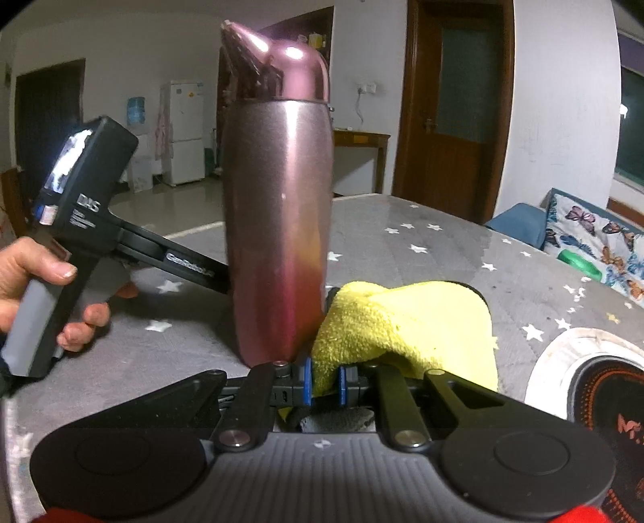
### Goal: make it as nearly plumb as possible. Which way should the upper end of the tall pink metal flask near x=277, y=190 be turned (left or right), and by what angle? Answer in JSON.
{"turn": "none", "degrees": 0}

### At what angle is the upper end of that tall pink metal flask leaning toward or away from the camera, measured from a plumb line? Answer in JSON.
{"direction": "away", "degrees": 8}

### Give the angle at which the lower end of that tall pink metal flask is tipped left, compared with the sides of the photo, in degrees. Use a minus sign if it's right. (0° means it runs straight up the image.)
1

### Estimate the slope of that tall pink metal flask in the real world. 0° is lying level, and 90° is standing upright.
82 deg

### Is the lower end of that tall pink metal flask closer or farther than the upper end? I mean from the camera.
Farther

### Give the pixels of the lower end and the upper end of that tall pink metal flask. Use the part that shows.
x=279, y=365 and x=286, y=19

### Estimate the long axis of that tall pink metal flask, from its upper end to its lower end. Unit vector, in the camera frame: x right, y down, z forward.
x=-0.05, y=0.94, z=0.34

